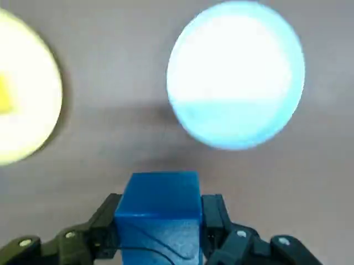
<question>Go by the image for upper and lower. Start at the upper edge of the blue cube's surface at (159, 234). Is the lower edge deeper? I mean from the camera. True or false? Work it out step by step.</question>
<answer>Normal (right, down, forward): [-0.05, 0.34, -0.94]
Result: True.</answer>
